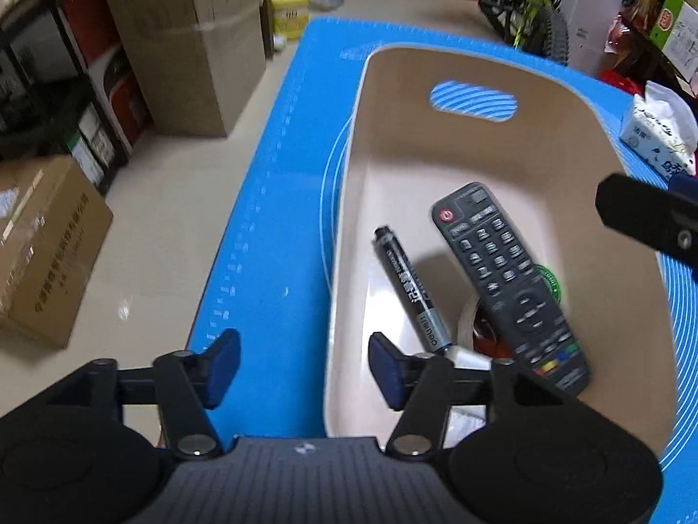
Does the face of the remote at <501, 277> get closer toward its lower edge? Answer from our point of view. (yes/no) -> Yes
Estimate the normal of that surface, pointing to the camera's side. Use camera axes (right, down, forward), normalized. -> (-0.12, -0.24, -0.96)
